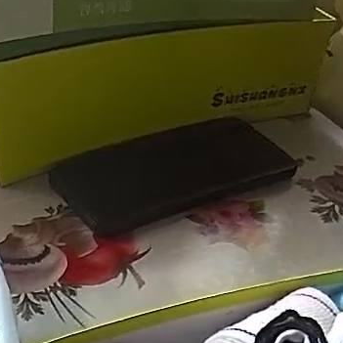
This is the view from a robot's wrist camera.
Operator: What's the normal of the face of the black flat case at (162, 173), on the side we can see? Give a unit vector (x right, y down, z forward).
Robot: x=0.10, y=-0.79, z=-0.60
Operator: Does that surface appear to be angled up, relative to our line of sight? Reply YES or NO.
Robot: YES
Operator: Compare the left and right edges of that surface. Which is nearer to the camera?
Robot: left
